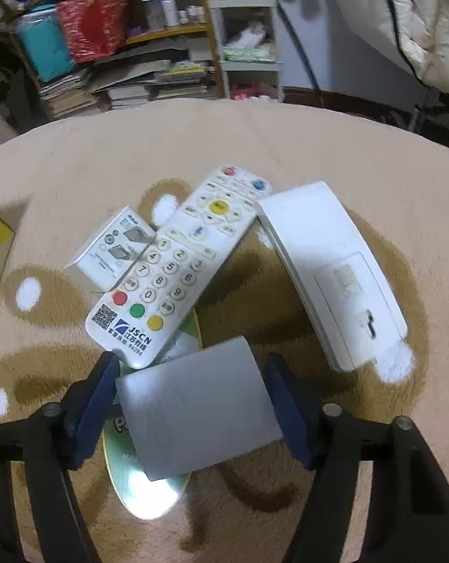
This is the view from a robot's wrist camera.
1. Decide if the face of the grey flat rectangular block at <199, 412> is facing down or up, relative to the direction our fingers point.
Up
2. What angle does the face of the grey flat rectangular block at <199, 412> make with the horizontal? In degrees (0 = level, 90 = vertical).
6 deg
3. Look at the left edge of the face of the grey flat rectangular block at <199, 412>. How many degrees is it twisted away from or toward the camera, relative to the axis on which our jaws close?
5 deg away
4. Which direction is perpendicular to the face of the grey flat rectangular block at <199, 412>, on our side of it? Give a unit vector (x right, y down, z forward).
(0.03, -0.40, -0.92)
